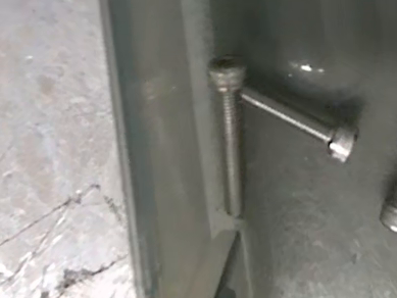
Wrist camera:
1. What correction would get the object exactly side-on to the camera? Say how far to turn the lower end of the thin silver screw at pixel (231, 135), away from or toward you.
Turn it toward me by 18 degrees.
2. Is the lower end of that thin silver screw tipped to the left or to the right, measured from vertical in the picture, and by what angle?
Right by 4 degrees.
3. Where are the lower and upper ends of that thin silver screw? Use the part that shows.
(236, 216) and (226, 57)
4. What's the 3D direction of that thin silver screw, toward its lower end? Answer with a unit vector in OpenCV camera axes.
[0.09, 0.95, 0.31]
